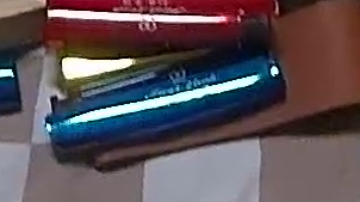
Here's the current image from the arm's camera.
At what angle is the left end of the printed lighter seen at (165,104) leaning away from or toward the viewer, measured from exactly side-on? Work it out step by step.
Ends: left (46,131); right (281,71)
Axis, right to left (right, down, forward): [-0.96, 0.25, -0.13]
Result: toward by 7 deg
